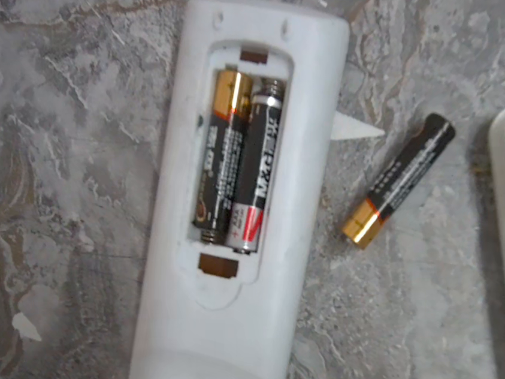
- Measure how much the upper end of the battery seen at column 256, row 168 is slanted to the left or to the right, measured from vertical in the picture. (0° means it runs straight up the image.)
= right by 11 degrees
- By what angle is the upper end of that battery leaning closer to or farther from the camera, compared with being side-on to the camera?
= farther by 7 degrees
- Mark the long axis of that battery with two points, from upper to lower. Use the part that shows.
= column 273, row 78 and column 240, row 252
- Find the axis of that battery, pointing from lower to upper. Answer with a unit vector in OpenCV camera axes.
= (0.20, -0.98, 0.08)
